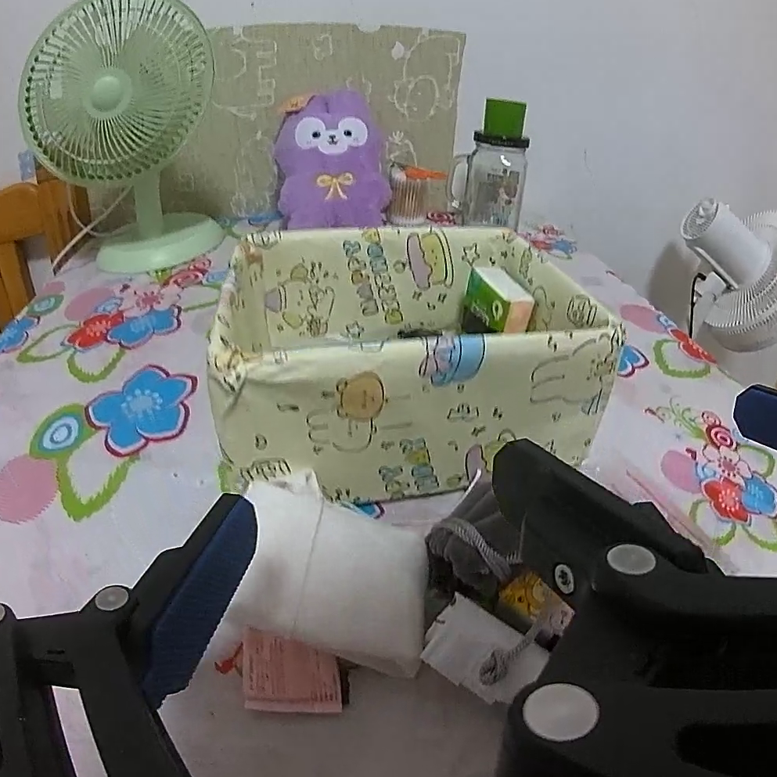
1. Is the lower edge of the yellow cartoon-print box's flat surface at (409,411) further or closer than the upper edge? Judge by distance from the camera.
Further.
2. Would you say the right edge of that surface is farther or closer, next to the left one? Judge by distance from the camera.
Farther.
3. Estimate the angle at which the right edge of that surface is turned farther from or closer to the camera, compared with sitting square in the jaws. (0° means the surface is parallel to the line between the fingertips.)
Farther from the camera by 17 deg.
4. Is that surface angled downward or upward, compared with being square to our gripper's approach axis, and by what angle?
Downward by 21 deg.
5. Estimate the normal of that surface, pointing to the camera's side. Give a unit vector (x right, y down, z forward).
(0.22, 0.61, -0.76)
